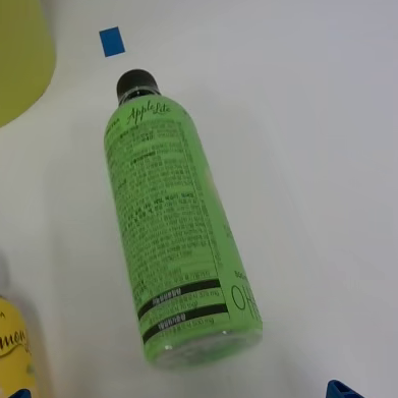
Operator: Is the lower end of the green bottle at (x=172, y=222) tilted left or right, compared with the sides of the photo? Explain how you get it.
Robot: Ends: lower (x=207, y=361); upper (x=134, y=69)
Result: Right
